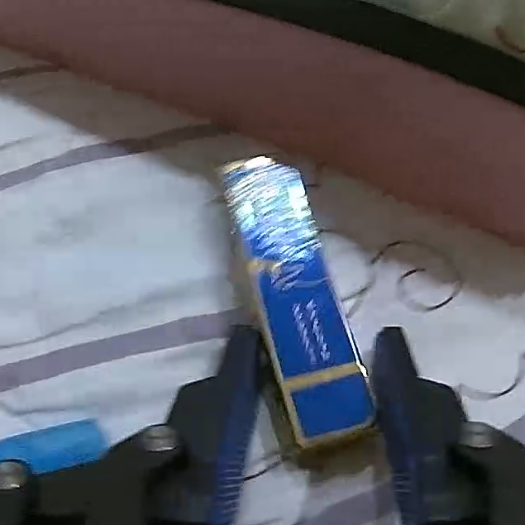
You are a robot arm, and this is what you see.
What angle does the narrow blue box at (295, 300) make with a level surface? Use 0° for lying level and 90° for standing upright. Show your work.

Ends: upper (255, 157); lower (336, 442)
Axis, lower to upper (right, down, forward): x=-0.23, y=-0.90, z=0.37
Up: x=0.01, y=-0.53, z=-0.85
Result: 9 degrees

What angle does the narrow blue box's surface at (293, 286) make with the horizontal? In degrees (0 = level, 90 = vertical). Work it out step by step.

Normal (right, down, forward): x=-0.08, y=-0.37, z=-0.93
Up: x=0.01, y=-0.53, z=-0.85
Result: 12 degrees

